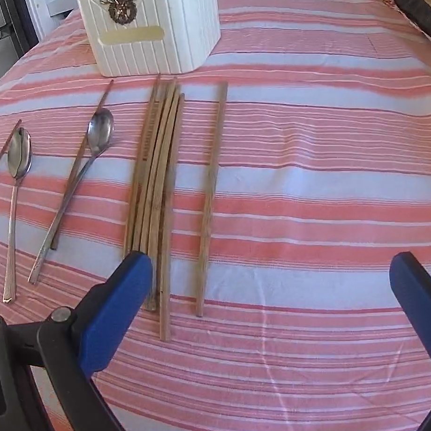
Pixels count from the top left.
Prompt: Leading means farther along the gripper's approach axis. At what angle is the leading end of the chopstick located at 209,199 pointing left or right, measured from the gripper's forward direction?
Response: Left by 2°

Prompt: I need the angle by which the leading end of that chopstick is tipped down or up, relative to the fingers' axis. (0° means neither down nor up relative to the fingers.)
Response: Up by 34°

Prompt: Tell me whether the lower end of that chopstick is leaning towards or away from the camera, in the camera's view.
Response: Towards the camera

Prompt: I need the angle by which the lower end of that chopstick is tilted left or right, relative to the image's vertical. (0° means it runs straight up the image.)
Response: Left by 7°

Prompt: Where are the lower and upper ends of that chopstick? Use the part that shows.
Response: 199,316 and 226,82

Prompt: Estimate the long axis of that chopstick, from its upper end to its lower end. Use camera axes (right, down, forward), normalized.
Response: (-0.08, 0.85, -0.51)

